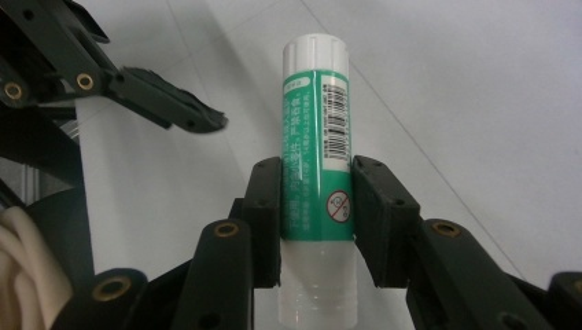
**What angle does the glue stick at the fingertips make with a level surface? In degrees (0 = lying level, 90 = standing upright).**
13 degrees

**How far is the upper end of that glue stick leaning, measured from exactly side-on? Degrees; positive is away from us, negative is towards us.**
7

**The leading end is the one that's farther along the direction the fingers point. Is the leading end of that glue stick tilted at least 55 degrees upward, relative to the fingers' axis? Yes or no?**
Yes

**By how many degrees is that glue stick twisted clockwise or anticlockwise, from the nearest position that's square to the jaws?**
1 degree anticlockwise

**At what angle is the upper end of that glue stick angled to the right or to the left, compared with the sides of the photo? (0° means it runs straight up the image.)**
1 degree left

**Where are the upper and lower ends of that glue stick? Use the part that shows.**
(316,34) and (322,329)

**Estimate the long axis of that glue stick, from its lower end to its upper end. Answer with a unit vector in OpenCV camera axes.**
[-0.01, -0.99, 0.14]

